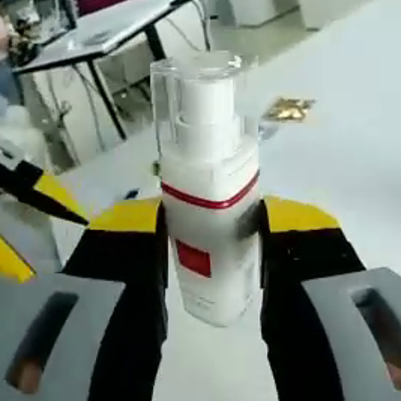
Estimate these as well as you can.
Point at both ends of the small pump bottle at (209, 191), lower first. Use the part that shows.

(220, 326) and (199, 53)

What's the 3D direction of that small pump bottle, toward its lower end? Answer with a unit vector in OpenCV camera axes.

x=0.07, y=0.81, z=0.59

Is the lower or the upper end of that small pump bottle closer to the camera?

The upper end

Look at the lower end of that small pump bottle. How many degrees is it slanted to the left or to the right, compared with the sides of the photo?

4° to the right

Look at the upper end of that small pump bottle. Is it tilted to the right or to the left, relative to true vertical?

To the right

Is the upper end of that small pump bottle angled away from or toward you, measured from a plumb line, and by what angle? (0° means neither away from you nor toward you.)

3° away from me

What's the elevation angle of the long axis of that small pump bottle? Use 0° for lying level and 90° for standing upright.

75°

